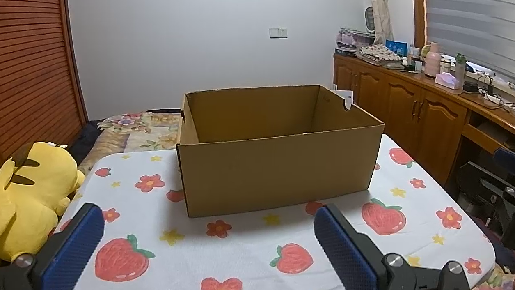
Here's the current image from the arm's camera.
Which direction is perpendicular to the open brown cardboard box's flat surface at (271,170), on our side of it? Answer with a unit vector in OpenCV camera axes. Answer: (0.23, 0.49, -0.84)
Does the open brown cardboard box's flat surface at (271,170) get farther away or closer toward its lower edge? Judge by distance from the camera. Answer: farther away
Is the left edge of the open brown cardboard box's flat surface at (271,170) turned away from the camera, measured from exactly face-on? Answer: nope
